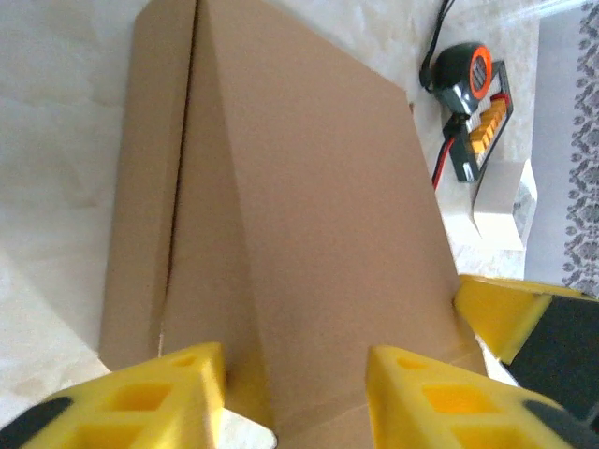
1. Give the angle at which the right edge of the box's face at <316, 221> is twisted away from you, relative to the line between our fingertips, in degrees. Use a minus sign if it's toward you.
44
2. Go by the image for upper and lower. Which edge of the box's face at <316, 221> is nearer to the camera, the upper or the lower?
Lower
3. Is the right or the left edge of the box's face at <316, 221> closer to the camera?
Left
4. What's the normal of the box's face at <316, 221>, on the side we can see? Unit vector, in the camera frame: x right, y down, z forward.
x=0.70, y=-0.31, z=-0.65
